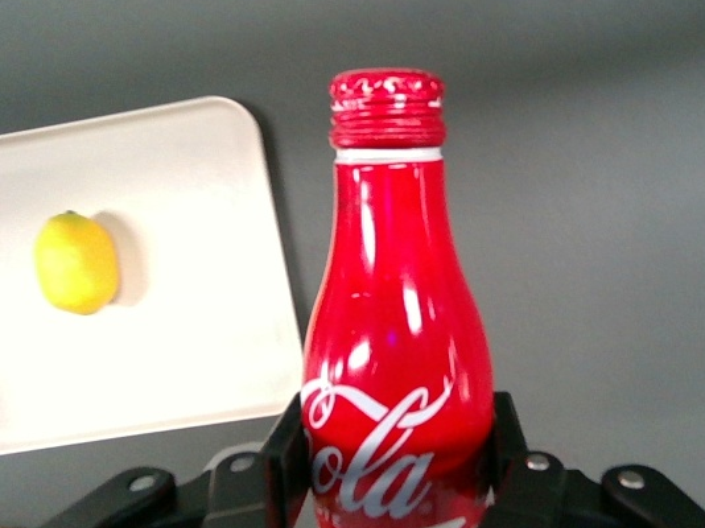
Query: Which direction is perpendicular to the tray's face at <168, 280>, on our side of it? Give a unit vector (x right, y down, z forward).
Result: [-0.18, 0.12, -0.98]
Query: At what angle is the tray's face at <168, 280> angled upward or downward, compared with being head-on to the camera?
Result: 10° downward
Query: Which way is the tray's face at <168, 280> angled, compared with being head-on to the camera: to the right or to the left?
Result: to the left
